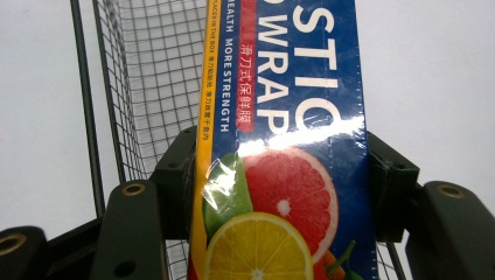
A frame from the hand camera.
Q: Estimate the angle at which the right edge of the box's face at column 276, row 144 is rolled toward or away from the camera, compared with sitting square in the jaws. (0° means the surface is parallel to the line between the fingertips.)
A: away from the camera by 1°
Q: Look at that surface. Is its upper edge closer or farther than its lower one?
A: farther
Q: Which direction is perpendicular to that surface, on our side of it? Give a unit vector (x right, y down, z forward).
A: x=0.02, y=-0.24, z=-0.97
